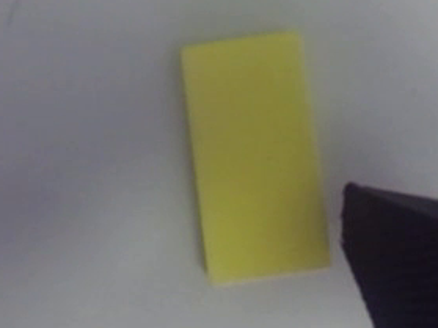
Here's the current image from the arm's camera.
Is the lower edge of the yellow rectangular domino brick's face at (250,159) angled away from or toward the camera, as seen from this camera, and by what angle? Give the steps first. Normal (right, down, forward): [-0.07, 0.03, -1.00]
Result: 1 degree away from the camera
